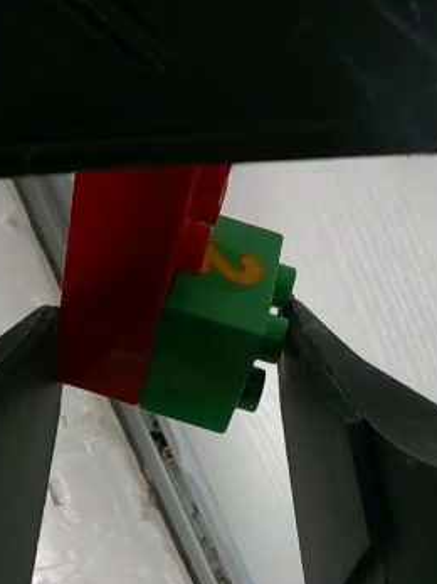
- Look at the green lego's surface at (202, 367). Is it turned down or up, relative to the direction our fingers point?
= Up
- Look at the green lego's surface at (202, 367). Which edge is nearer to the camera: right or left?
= Right
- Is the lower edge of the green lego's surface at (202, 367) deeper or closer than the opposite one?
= Deeper
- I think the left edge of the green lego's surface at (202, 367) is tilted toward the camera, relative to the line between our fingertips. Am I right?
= No
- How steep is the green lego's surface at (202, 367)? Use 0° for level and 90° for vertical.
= 25 degrees
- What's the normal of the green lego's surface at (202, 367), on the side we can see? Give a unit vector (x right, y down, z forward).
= (-0.15, 0.60, -0.79)
